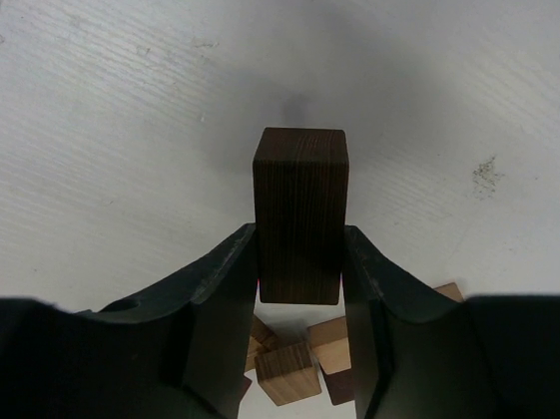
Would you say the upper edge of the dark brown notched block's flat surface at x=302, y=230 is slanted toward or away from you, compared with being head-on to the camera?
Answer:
toward
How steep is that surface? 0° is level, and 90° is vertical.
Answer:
7 degrees
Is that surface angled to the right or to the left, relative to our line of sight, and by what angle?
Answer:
3 degrees left
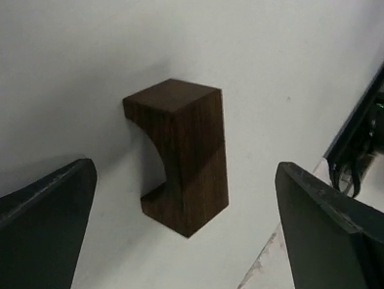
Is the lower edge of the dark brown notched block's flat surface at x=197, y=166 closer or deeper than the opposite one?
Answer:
deeper
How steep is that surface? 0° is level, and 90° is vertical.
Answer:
1 degree
